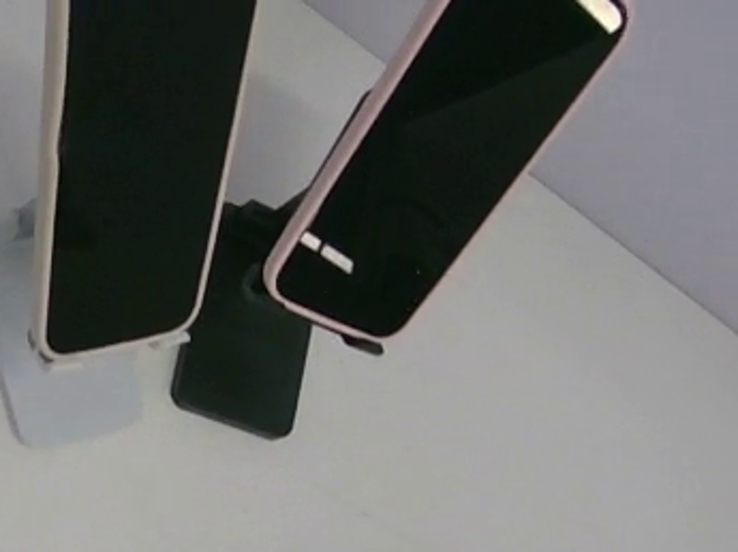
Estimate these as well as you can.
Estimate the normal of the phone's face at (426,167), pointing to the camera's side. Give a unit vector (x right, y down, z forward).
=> (0.33, 0.43, -0.84)
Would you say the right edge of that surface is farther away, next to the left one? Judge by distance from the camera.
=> yes
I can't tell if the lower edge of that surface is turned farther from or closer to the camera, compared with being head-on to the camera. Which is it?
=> farther
